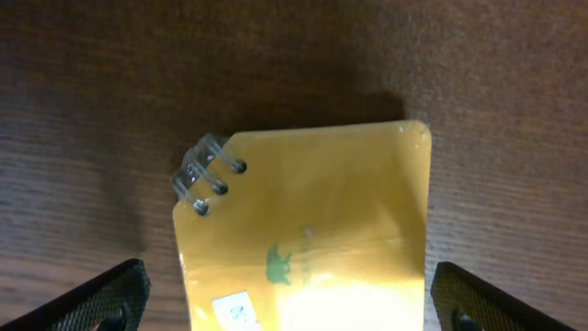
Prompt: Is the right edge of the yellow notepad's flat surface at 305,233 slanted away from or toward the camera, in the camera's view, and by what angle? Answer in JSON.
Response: {"direction": "away", "degrees": 5}

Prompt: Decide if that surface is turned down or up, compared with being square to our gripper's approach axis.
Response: Up

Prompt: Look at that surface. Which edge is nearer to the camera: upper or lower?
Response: The upper edge

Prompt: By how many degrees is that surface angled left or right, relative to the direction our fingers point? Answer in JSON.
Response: {"direction": "right", "degrees": 3}

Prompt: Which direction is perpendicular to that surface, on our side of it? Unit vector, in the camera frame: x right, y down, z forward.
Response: x=0.05, y=0.18, z=-0.98

